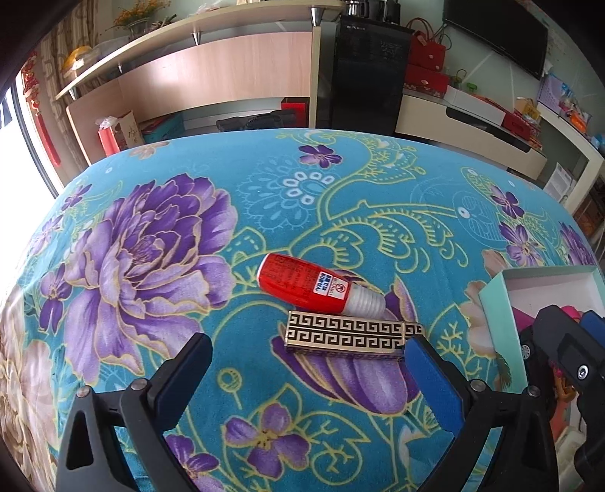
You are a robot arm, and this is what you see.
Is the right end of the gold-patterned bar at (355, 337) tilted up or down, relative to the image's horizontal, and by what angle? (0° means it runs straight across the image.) 5 degrees down.
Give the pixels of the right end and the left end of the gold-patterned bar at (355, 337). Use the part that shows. (424, 341) and (286, 329)
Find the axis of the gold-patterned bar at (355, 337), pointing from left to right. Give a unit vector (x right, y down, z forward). [0.99, 0.11, -0.07]
